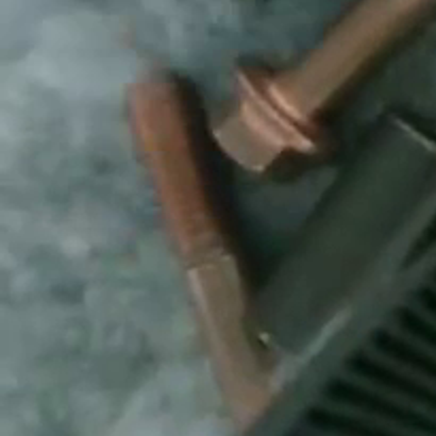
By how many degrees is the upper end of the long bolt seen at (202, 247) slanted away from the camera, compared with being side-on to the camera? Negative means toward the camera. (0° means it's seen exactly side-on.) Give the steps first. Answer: Ends: upper (151, 77); lower (254, 420)
Axis, lower to upper (right, down, forward): [-0.30, -0.94, 0.17]
Result: 9
